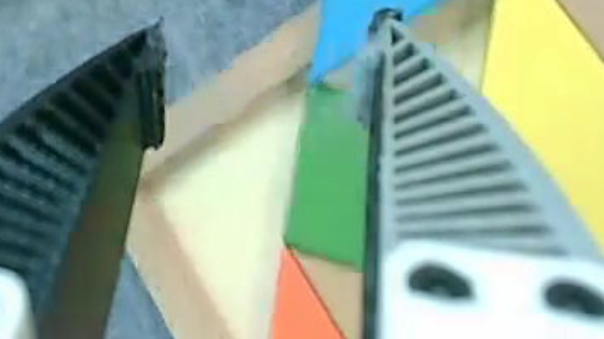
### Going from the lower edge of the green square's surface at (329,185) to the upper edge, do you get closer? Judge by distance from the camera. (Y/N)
Y

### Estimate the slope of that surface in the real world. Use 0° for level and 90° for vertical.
4 degrees

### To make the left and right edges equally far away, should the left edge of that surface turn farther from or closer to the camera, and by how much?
Turn it closer to the camera by 11 degrees

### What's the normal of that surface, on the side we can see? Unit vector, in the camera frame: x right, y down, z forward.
[-0.22, 0.15, -0.96]

